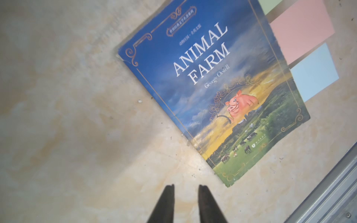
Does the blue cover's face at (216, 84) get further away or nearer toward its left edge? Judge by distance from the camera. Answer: Nearer.
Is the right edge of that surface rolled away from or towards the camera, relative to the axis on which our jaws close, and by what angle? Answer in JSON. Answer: {"direction": "away", "degrees": 10}
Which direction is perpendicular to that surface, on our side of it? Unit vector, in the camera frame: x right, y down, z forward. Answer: [0.16, 0.22, -0.96]
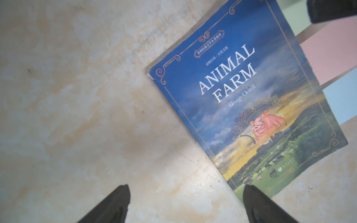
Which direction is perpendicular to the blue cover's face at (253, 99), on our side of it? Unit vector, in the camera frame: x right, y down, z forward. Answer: [0.07, 0.09, -0.99]
